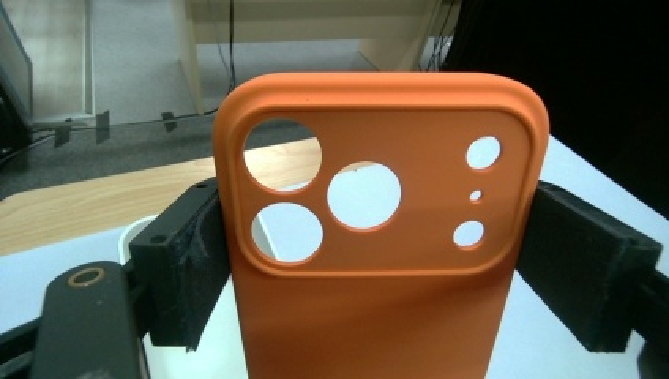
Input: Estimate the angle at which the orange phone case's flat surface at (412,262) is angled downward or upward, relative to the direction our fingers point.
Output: 4° down.
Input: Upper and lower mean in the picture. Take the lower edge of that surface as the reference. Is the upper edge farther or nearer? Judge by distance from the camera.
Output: Nearer.
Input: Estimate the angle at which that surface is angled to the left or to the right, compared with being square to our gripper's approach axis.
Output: 1° right.
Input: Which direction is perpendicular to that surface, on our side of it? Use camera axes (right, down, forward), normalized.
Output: [0.02, 0.36, -0.93]
